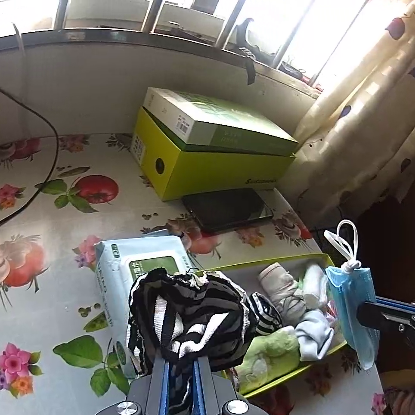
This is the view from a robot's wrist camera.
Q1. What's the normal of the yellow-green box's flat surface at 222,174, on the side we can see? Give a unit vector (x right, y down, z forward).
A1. [0.48, 0.73, -0.49]

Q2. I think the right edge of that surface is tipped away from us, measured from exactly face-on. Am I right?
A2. Yes

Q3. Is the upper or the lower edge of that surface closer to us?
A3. Upper

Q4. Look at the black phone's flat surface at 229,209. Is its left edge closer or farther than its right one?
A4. Closer

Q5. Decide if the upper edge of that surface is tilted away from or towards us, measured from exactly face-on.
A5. Away

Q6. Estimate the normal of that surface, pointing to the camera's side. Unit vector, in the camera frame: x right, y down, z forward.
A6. [0.37, -0.67, -0.64]

